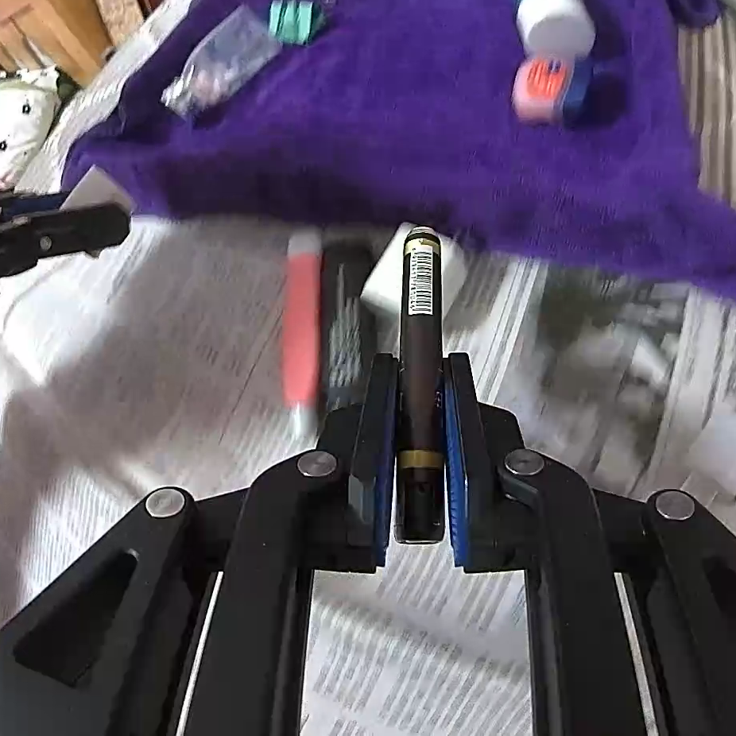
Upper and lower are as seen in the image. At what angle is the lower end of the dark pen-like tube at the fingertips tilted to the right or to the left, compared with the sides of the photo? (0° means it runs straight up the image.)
1 deg left
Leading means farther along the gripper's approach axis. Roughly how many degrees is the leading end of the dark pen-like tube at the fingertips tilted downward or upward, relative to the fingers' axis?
38 deg up
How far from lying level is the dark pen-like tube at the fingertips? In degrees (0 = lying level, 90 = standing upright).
6 deg
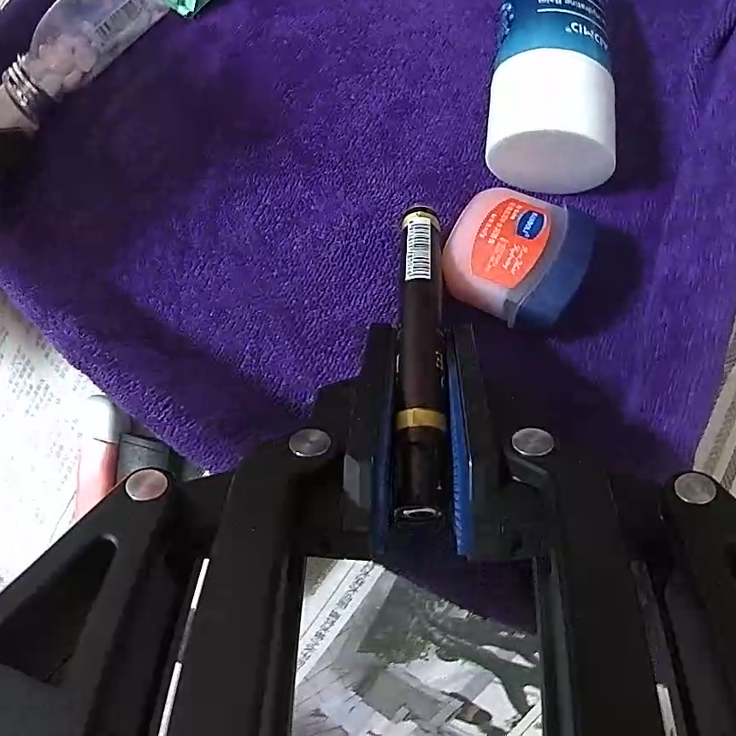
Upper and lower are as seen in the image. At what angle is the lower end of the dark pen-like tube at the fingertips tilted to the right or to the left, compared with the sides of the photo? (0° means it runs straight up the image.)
0 deg
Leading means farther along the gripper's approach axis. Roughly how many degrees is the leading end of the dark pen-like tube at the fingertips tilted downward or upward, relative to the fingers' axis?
28 deg up
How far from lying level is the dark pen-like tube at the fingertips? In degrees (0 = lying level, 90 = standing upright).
24 deg
